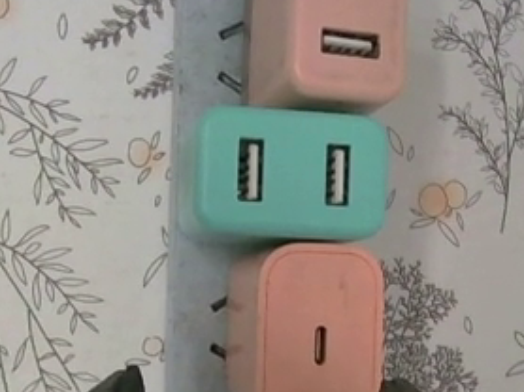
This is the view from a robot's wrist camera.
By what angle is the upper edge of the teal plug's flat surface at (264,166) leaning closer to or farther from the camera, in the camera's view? 0°.
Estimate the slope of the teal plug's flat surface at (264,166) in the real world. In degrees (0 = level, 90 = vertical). 7°.
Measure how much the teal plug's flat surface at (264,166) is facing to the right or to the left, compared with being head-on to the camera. Right by 12°.
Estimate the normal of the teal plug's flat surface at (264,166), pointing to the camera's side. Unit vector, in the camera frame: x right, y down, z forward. x=0.20, y=0.03, z=-0.98
